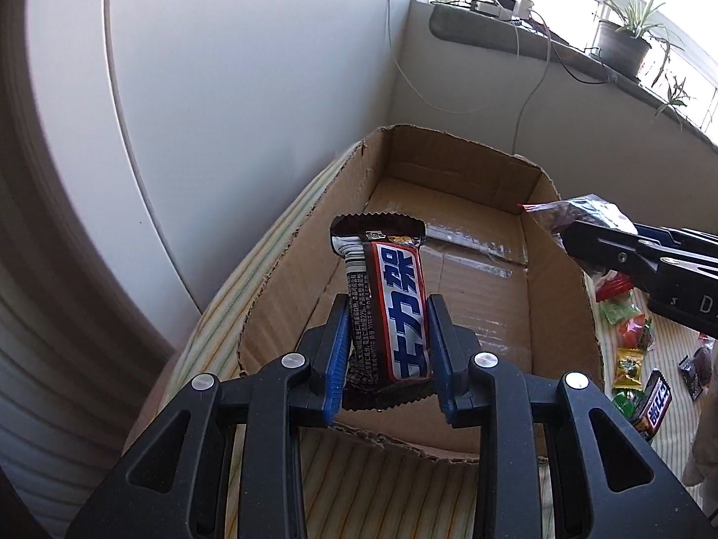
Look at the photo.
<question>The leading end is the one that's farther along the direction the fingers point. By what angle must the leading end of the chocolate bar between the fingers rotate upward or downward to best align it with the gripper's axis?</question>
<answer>Turn it down by 42°.</answer>
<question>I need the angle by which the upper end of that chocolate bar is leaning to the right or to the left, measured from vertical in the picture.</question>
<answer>Left by 4°.</answer>
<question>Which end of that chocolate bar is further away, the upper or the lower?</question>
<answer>Upper.</answer>
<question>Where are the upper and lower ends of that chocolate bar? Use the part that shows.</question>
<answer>(x=379, y=213) and (x=394, y=408)</answer>
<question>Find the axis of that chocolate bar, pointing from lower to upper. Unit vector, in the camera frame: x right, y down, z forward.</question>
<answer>(-0.03, -0.91, 0.42)</answer>
